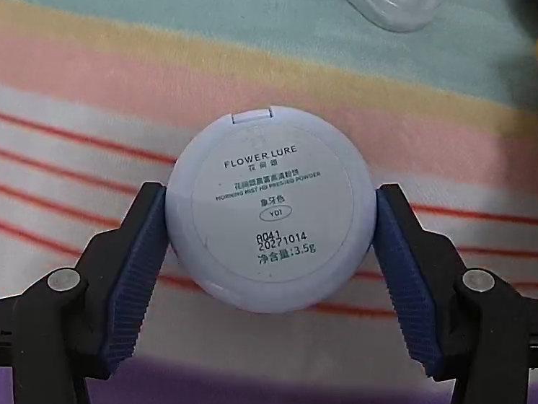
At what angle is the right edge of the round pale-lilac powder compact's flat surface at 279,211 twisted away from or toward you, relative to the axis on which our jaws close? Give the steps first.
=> Normal (right, down, forward): x=0.05, y=-0.18, z=-0.98
Line between the fingertips: x=1.00, y=0.00, z=0.02
Result: away by 2 deg
